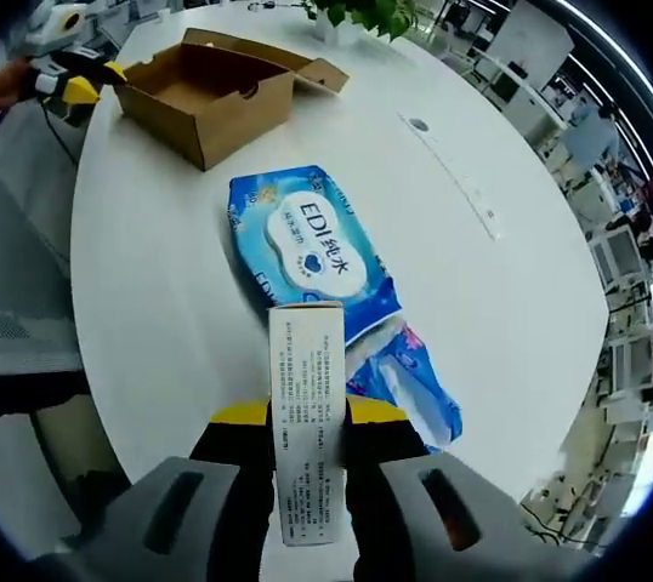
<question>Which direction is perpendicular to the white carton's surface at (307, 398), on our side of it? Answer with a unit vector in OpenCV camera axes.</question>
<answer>x=0.16, y=-0.20, z=-0.97</answer>
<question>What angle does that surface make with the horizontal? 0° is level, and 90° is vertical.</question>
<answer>6°</answer>
